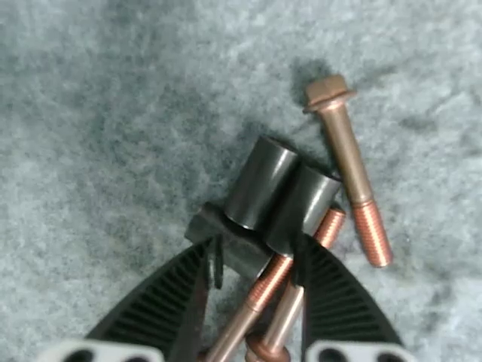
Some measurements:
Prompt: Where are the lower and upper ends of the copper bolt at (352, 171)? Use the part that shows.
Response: (383, 266) and (323, 78)

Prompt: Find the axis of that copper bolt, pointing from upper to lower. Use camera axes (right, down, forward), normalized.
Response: x=0.35, y=0.92, z=0.16

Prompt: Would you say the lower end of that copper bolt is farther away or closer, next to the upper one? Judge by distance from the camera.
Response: farther away

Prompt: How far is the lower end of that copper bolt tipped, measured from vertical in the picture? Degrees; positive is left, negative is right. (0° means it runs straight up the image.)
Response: -18

